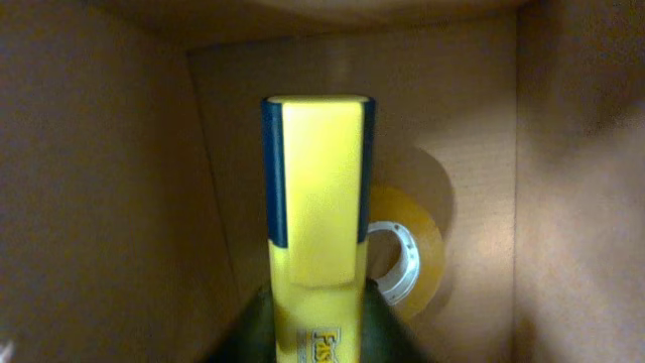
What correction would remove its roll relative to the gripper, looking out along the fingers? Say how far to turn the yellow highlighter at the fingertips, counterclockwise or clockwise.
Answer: 0 degrees
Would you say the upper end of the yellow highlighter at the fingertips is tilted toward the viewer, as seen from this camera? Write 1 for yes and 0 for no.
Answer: 1
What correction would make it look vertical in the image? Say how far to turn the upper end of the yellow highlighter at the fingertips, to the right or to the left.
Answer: 0 degrees
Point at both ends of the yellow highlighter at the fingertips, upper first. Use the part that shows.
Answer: (316, 95) and (317, 362)
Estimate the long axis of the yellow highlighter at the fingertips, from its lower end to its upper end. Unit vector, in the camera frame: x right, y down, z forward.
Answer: [0.00, -0.95, -0.31]
